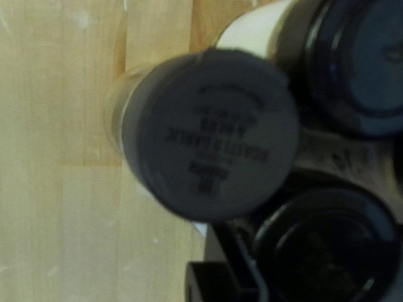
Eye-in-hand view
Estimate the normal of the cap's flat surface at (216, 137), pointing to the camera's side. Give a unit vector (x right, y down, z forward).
x=0.20, y=0.05, z=-0.98
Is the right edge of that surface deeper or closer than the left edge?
deeper
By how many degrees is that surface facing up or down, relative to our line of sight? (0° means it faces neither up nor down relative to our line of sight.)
2 degrees down
